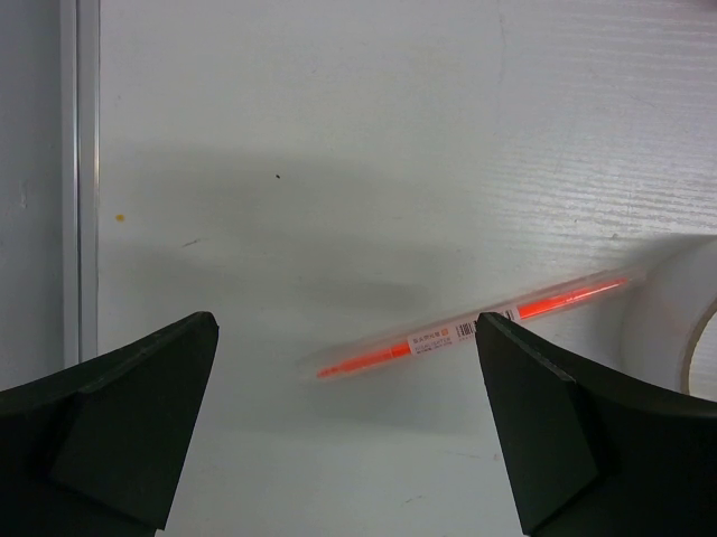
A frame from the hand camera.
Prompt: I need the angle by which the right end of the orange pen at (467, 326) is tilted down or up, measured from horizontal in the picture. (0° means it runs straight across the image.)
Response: up by 18 degrees

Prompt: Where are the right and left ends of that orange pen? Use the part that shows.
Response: (643, 268) and (311, 377)

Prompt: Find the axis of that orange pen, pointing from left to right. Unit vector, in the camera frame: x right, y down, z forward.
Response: (0.92, -0.34, -0.19)

